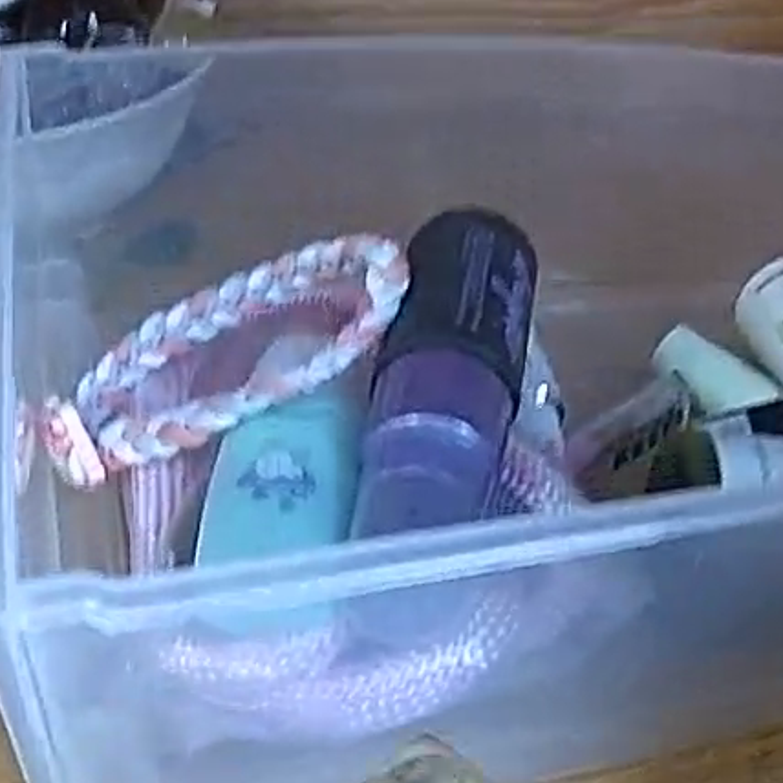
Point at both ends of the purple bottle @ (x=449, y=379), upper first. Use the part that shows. (x=483, y=209) and (x=416, y=550)
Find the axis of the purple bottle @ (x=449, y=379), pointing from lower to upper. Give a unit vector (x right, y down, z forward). [0.17, -0.73, 0.66]
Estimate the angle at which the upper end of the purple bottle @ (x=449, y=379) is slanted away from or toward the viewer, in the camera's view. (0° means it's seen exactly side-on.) Away by 44 degrees
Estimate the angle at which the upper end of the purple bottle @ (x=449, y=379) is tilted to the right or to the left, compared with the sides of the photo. Right by 11 degrees
